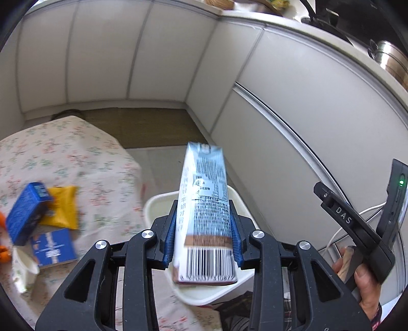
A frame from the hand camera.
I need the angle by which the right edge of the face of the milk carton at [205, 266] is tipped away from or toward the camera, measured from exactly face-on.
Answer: 8° away from the camera
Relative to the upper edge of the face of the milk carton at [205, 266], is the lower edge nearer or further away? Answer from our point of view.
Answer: Nearer
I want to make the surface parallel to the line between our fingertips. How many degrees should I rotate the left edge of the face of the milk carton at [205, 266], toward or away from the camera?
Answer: Turn it 7° away from the camera
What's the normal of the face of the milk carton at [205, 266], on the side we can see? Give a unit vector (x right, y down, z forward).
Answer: [0.13, -0.79, -0.60]
